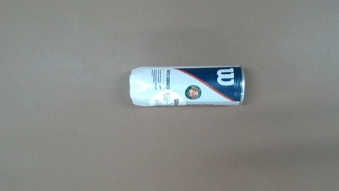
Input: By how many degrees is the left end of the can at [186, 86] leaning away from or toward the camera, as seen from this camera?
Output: 1 degree away
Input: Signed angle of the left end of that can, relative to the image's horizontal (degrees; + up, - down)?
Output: -2
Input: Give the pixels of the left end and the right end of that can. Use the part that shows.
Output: [130, 88] and [244, 84]
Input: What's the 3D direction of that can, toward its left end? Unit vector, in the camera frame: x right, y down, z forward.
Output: [-1.00, 0.04, 0.08]
